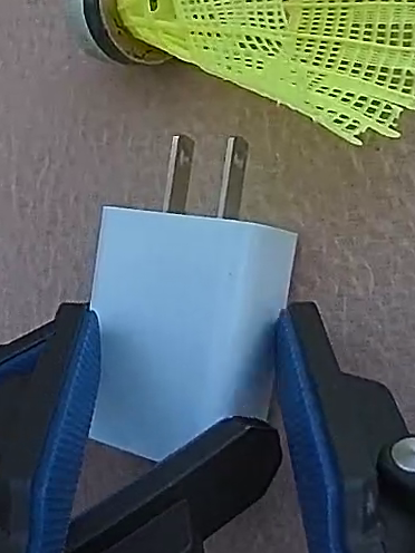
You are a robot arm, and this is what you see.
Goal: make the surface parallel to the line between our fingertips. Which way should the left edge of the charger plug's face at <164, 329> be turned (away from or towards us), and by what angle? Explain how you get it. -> Normal (right, down, forward): (-0.43, -0.05, -0.90)
Line between the fingertips: (1.00, 0.00, 0.04)
Result: Turn it towards us by 28 degrees
